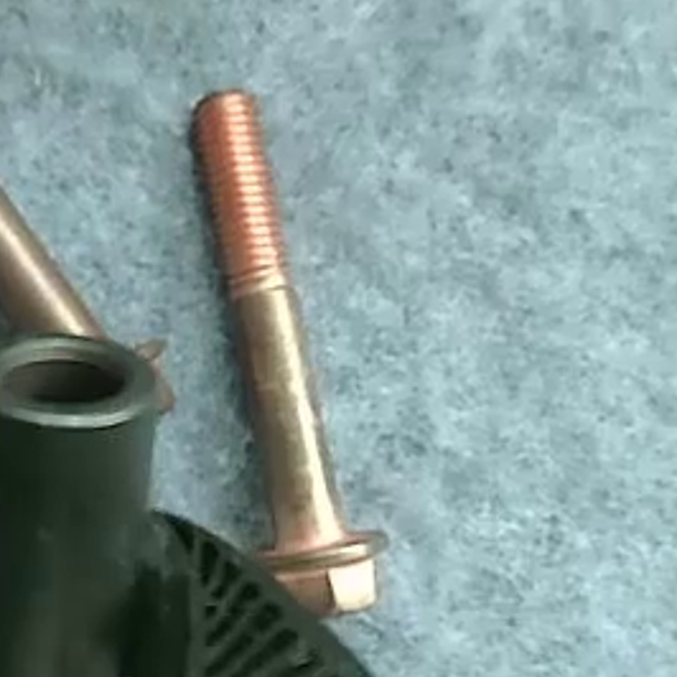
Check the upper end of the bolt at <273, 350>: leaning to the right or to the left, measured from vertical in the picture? To the left
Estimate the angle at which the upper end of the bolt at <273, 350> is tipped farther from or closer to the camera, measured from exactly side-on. 5 degrees farther from the camera
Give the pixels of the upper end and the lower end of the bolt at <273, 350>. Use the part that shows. <223, 91> and <324, 615>
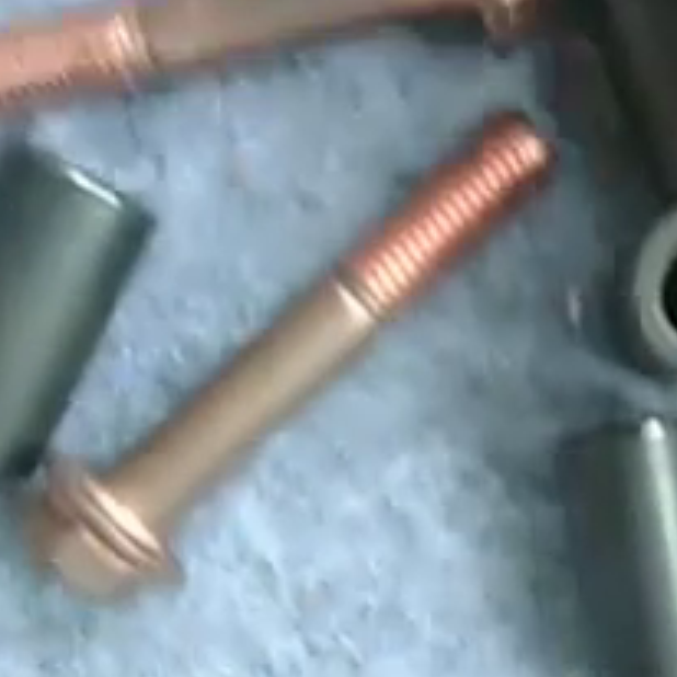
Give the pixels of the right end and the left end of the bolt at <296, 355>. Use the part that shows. <539, 130> and <55, 577>
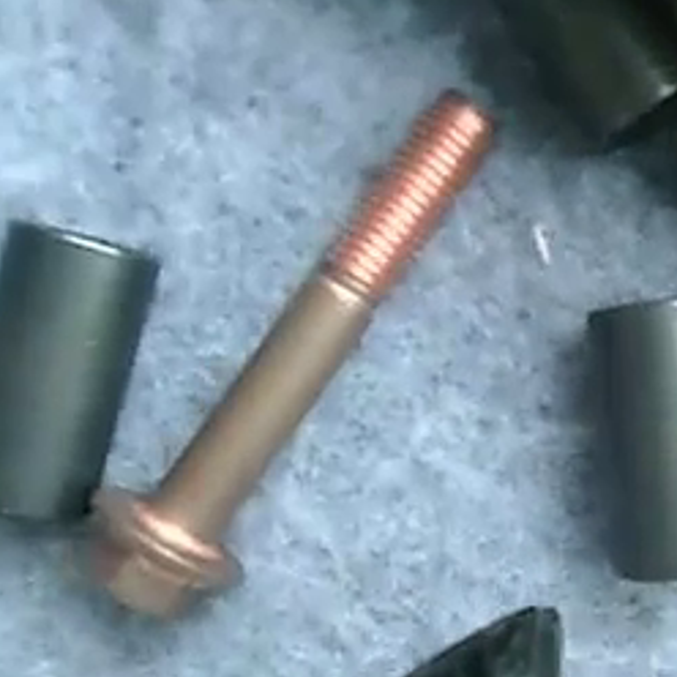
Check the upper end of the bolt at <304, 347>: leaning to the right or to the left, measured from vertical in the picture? To the right
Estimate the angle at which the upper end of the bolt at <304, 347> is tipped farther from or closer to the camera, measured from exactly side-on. 3 degrees closer to the camera
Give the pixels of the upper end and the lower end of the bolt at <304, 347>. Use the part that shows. <474, 105> and <123, 603>
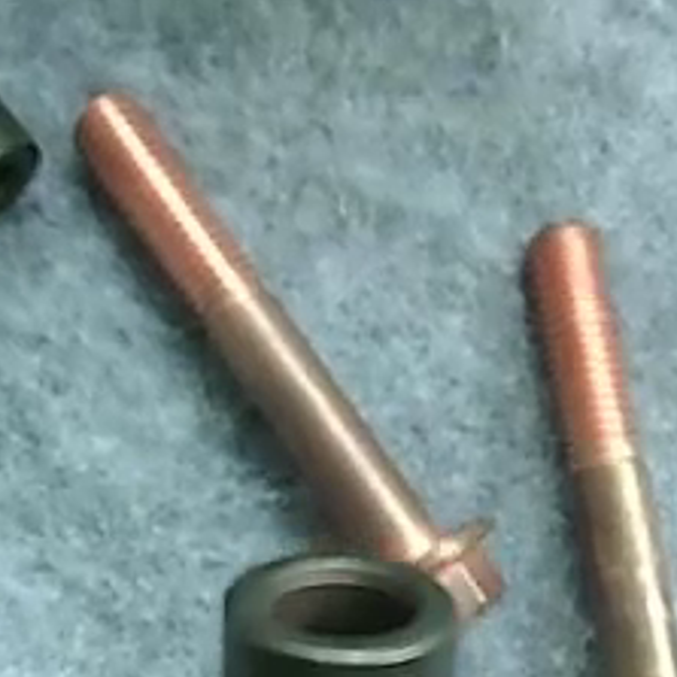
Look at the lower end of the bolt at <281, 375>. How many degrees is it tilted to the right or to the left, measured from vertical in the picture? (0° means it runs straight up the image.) 35 degrees to the right
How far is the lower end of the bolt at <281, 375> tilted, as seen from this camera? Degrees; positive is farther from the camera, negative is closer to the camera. -11
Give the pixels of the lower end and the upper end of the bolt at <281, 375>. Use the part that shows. <460, 626> and <88, 104>
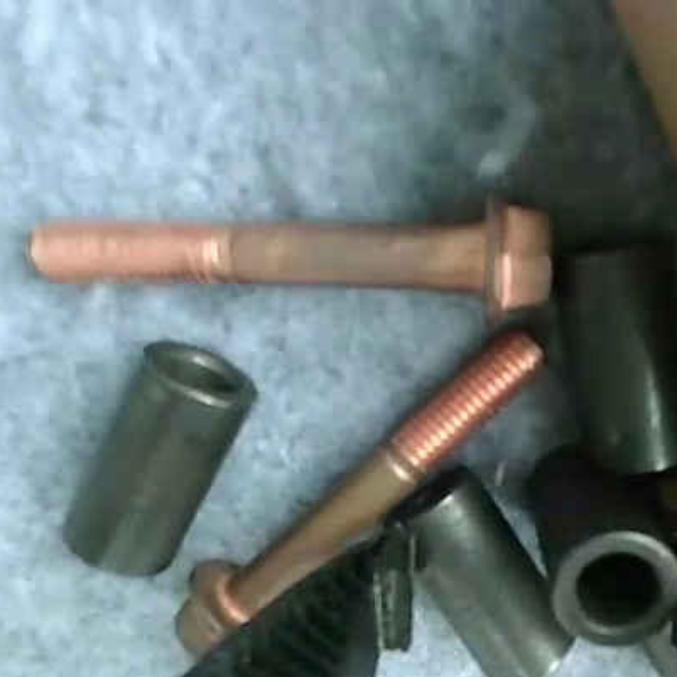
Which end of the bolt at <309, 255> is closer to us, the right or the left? The right end
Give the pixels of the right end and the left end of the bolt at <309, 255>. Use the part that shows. <552, 259> and <29, 249>
